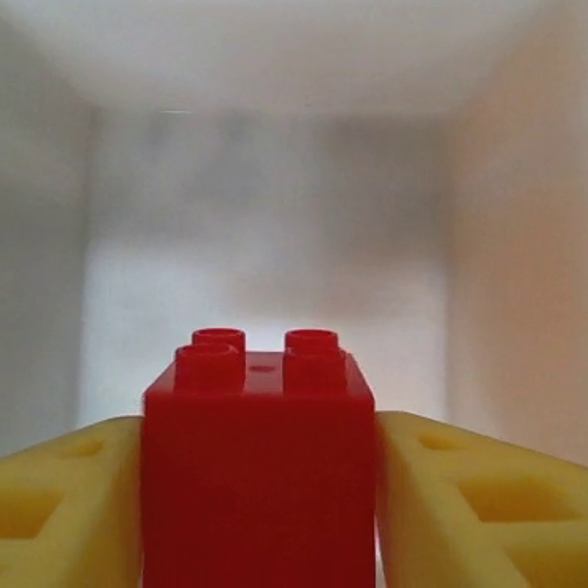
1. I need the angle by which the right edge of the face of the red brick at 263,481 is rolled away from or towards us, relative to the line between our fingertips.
Towards by 2°
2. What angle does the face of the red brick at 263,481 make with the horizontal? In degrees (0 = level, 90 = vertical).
4°
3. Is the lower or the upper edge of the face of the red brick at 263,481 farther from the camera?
Lower
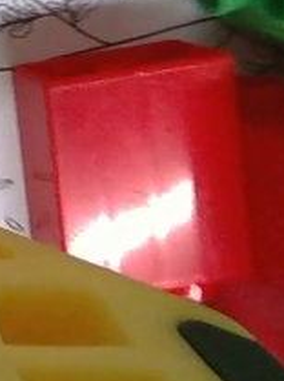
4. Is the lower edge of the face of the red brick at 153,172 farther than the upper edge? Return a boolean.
True
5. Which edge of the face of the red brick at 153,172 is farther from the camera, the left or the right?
Right
